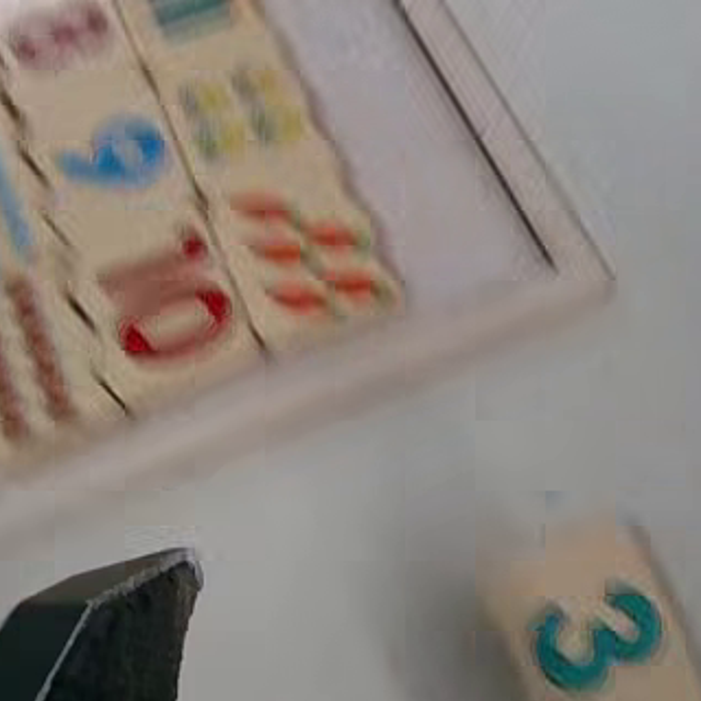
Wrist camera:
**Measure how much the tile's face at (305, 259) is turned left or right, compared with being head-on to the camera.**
7 degrees left.

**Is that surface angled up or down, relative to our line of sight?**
Up.

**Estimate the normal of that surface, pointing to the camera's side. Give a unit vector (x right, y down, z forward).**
[-0.06, -0.49, -0.87]

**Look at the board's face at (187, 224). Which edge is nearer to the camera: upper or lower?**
Lower.

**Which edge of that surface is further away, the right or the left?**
Left.

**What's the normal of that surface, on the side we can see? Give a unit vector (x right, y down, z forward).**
[-0.07, -0.50, -0.87]

